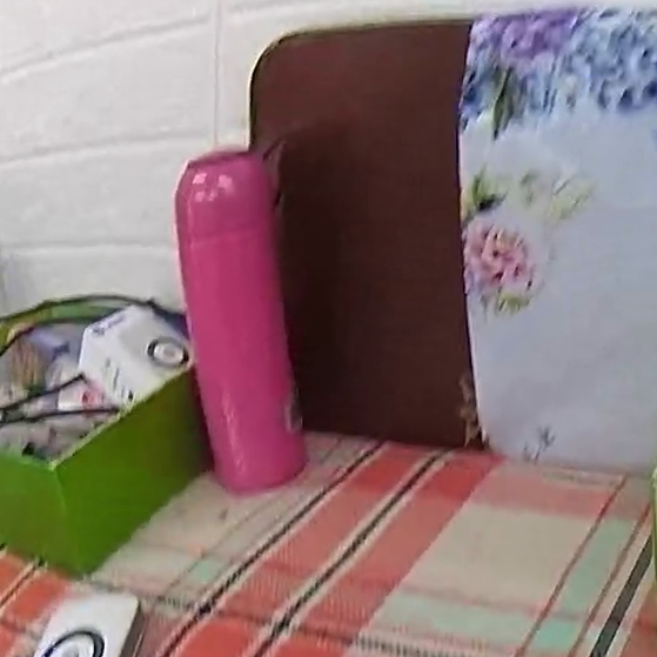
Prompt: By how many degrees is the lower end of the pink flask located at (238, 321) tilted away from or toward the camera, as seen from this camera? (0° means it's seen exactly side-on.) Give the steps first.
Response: Ends: lower (259, 490); upper (234, 150)
Axis, upper to lower (right, down, forward): x=0.09, y=0.97, z=0.25
Result: 13 deg away from the camera

